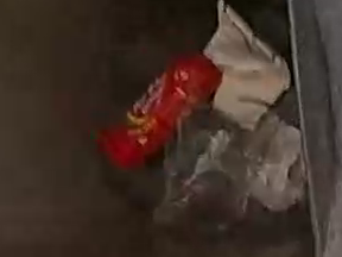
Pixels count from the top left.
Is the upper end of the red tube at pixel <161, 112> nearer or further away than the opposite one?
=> nearer
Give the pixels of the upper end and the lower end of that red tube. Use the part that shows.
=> <208, 59> and <115, 165>
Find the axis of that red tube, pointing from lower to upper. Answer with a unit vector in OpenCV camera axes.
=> [0.63, -0.73, -0.27]
